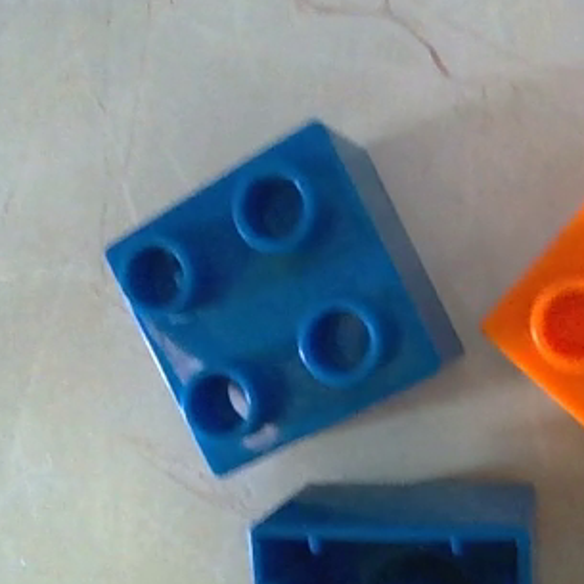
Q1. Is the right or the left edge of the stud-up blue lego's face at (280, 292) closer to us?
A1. right

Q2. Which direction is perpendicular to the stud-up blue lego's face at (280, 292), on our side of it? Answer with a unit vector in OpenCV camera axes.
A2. (-0.27, -0.01, -0.96)

